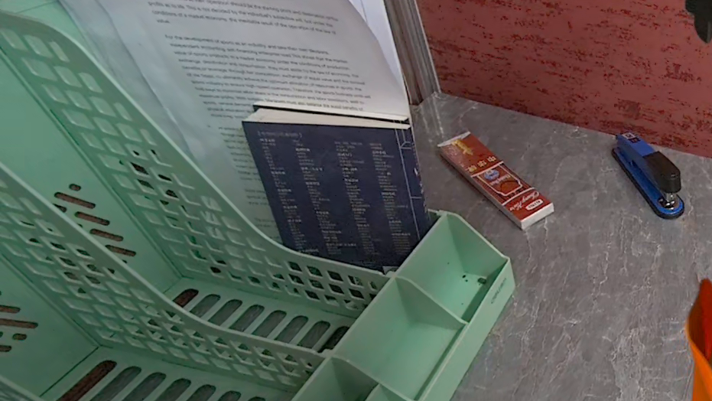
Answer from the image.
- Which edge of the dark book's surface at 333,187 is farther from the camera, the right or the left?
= The left edge
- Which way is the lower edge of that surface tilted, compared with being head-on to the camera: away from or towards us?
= Away from us
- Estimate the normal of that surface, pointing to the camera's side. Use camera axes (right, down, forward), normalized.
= (-0.37, 0.51, -0.78)
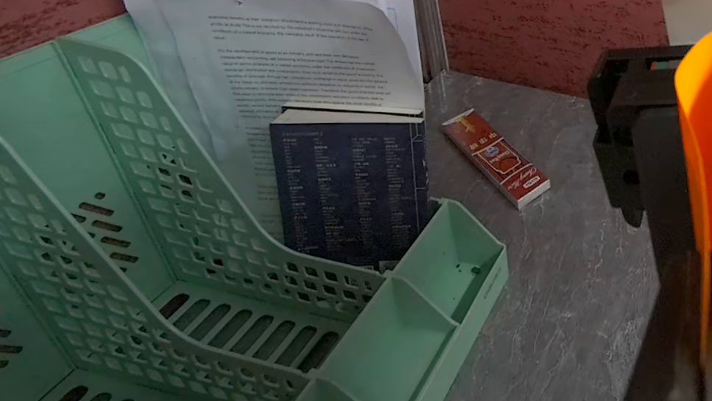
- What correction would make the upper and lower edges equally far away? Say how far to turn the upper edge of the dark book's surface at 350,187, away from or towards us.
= Turn it away from us by 35 deg
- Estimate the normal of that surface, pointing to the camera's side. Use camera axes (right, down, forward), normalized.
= (-0.37, 0.54, -0.75)
